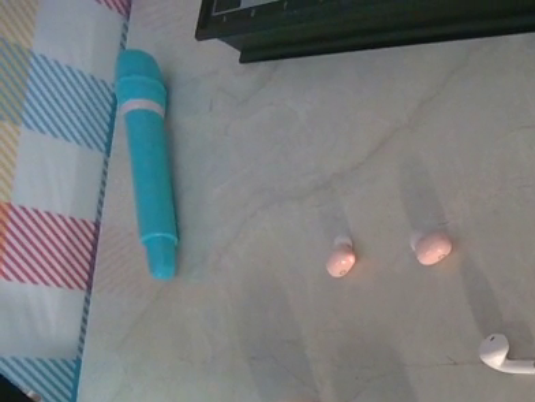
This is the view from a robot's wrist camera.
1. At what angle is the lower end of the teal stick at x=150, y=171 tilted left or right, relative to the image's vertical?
right by 8°
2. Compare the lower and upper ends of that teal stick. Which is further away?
the upper end
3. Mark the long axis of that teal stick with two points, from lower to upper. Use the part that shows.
x=165, y=279 and x=134, y=49
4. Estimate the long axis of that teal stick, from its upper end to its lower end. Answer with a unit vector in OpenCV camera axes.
x=0.13, y=0.87, z=-0.47
